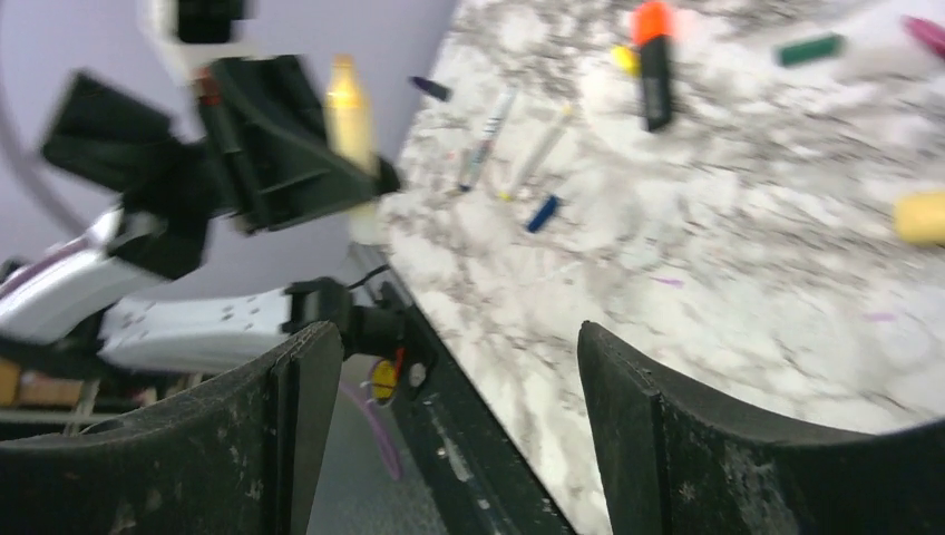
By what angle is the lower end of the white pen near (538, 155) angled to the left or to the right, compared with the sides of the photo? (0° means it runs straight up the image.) Left by 37°
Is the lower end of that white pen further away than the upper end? Yep
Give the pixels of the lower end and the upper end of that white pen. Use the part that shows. (504, 200) and (573, 107)
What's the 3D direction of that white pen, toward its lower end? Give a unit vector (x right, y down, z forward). (-0.53, 0.68, 0.51)
